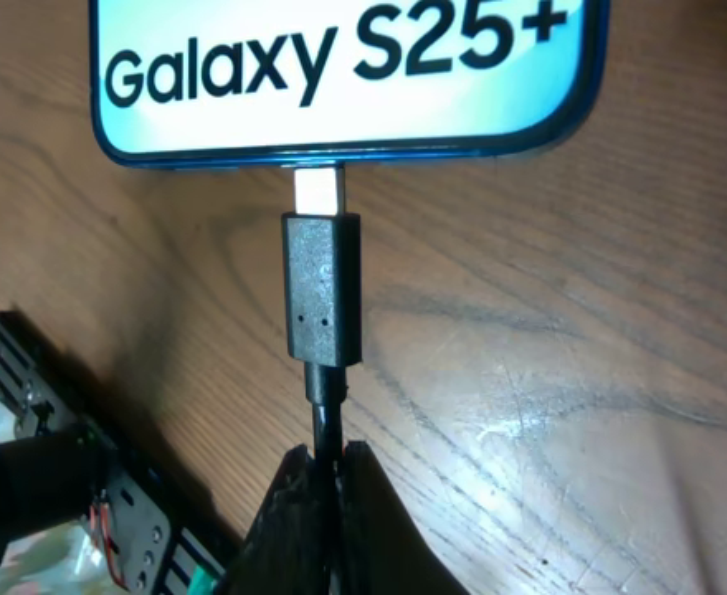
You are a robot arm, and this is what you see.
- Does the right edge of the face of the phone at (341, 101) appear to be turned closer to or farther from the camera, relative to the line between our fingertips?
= closer
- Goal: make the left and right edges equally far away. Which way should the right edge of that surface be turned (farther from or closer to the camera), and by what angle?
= turn it 20° farther from the camera
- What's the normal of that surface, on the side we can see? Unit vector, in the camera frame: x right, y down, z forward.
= (-0.29, 0.11, -0.95)
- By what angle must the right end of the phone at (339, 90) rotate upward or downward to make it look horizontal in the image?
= turn it 1° down
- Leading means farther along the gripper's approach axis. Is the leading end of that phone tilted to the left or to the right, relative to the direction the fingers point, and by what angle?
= 68° left
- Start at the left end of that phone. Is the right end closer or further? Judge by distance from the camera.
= closer
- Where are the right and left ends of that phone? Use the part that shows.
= (599, 87) and (89, 95)
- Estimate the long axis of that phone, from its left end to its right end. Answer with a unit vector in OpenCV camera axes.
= (0.95, 0.12, -0.28)
